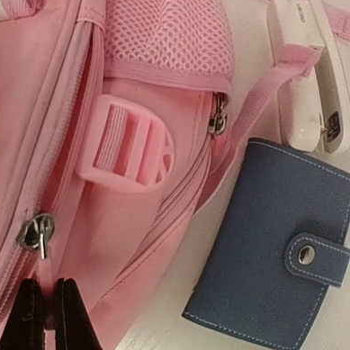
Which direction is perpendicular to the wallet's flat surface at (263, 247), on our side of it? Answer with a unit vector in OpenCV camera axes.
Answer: (0.00, -0.16, -0.99)
